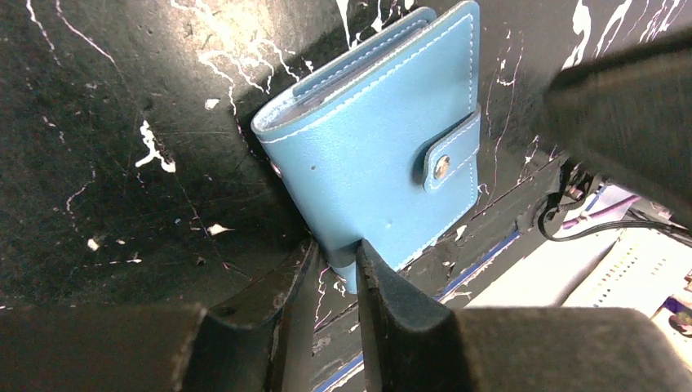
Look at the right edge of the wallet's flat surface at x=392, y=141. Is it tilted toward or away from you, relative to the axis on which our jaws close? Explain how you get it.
Normal (right, down, forward): (0.56, 0.53, -0.64)
Line between the fingertips: (1.00, 0.00, 0.02)
Result: Away from me.

